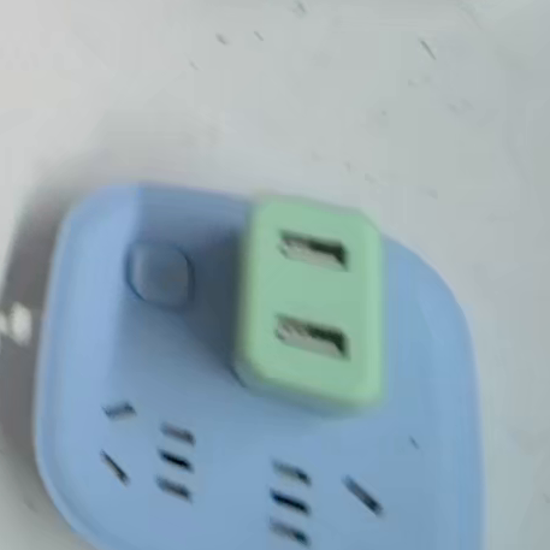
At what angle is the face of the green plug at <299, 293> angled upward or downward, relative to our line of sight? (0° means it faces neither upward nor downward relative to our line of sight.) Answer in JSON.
{"direction": "up", "degrees": 7}
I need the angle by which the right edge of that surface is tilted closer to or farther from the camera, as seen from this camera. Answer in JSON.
{"direction": "farther", "degrees": 7}
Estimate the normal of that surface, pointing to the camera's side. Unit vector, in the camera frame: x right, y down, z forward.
(0.10, -0.13, -0.99)
